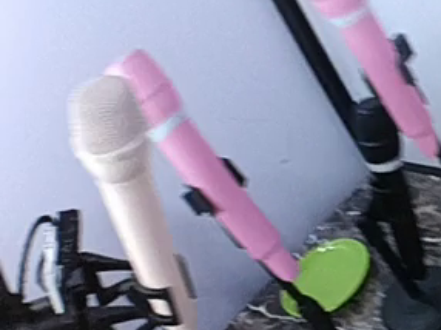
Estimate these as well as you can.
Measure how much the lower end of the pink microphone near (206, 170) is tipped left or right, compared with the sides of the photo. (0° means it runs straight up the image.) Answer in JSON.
{"direction": "right", "degrees": 36}
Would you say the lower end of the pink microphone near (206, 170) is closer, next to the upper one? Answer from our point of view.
Nope.
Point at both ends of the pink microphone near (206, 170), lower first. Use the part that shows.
(292, 280) and (127, 54)
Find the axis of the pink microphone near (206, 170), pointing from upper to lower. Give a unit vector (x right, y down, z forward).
x=0.59, y=0.78, z=0.17
